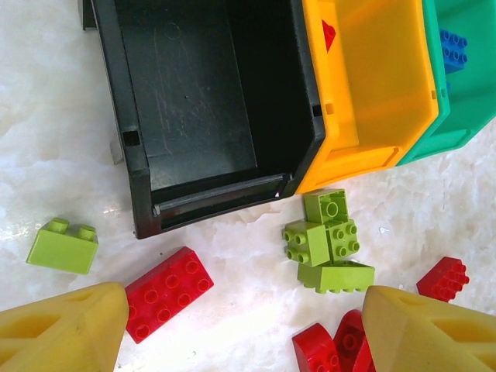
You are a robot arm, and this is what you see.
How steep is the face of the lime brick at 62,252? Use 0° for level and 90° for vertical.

1 degree

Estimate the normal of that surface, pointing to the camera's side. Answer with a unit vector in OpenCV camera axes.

(0.48, 0.01, -0.88)

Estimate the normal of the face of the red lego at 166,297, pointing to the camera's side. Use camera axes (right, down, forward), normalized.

(0.46, -0.09, -0.89)

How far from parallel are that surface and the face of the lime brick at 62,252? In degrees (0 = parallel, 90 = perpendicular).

6 degrees

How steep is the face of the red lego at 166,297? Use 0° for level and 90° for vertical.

5 degrees

